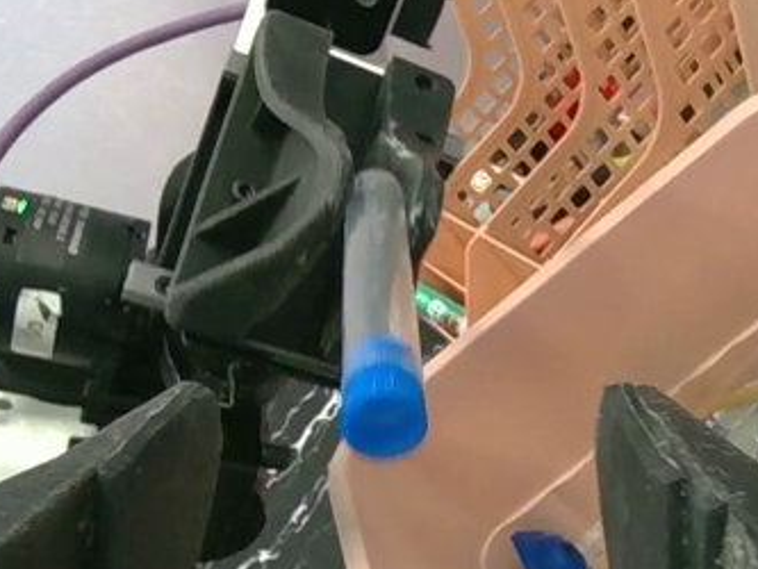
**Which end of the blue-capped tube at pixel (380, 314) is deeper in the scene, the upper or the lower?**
The upper end.

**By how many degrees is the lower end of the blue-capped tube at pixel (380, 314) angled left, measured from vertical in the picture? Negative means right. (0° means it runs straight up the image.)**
-4

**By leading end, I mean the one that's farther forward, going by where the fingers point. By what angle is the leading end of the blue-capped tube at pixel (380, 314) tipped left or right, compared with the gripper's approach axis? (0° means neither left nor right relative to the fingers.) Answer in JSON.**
{"direction": "left", "degrees": 5}

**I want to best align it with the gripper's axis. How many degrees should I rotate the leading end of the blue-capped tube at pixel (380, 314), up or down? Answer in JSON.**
{"turn": "up", "degrees": 19}

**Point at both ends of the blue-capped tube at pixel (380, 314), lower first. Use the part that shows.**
(391, 459) and (370, 169)

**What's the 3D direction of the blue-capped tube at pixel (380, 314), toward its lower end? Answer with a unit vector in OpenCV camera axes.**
[0.04, 0.51, -0.86]

